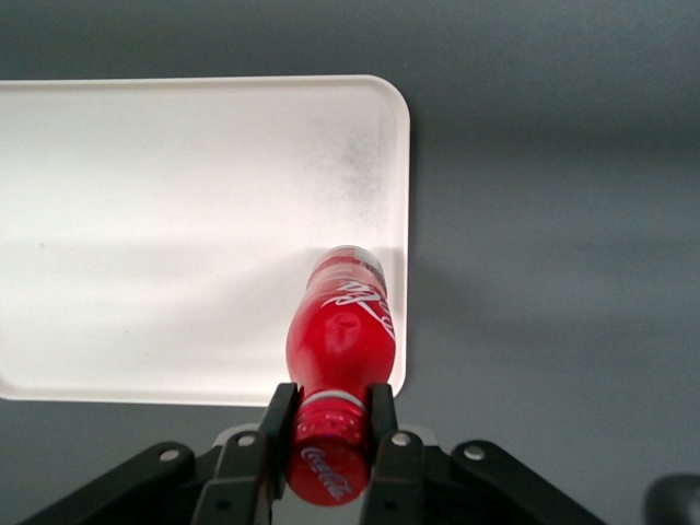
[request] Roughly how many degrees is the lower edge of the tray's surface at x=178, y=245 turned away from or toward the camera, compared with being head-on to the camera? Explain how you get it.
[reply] Normal (right, down, forward): x=-0.05, y=0.19, z=-0.98
Result: Away by 10°
